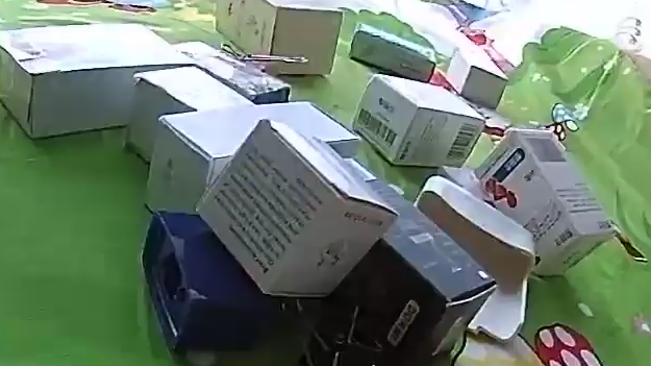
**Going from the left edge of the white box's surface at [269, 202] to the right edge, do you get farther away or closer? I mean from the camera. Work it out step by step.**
Normal (right, down, forward): [-0.52, -0.18, -0.84]
Result: closer

